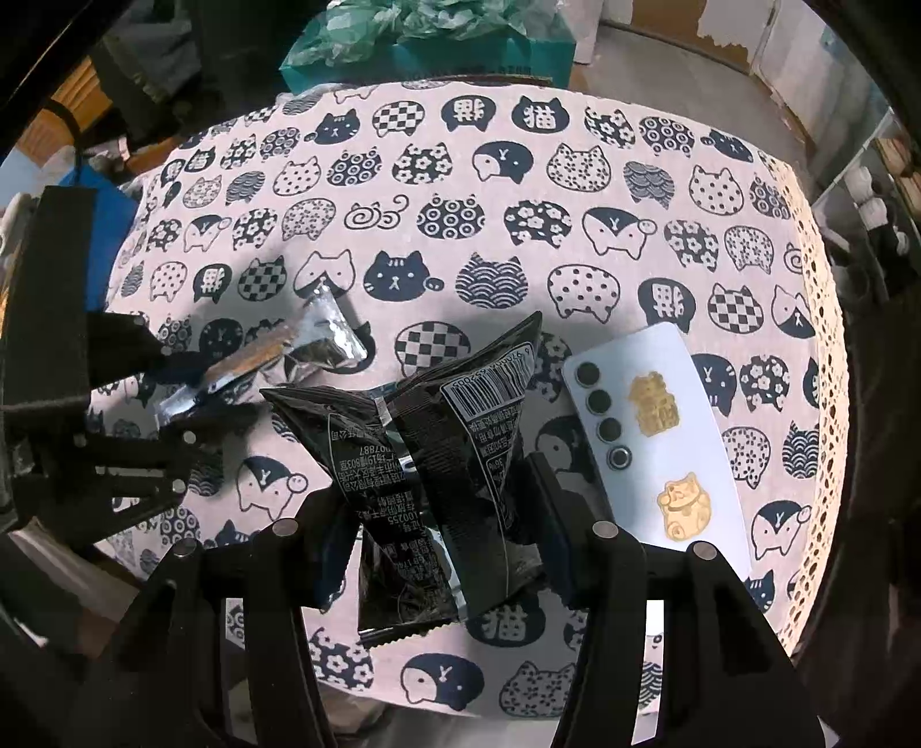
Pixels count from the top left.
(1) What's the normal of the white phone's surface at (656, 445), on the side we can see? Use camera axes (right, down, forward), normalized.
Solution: x=-0.11, y=-0.27, z=-0.96
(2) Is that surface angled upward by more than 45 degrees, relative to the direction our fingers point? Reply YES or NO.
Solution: NO
